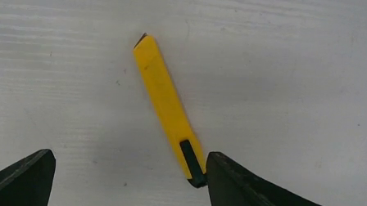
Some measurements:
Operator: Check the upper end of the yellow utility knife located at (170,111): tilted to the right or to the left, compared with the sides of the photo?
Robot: Left.
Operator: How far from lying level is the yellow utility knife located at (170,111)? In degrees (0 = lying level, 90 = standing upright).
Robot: 1°.
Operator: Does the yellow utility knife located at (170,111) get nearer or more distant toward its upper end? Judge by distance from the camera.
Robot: Nearer.
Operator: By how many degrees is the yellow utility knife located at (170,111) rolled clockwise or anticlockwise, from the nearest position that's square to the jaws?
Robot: 26° anticlockwise.
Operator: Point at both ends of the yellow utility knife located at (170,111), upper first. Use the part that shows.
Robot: (138,36) and (202,186)
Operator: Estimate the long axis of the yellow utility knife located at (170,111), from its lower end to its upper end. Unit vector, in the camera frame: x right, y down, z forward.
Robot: [-0.35, -0.86, -0.38]
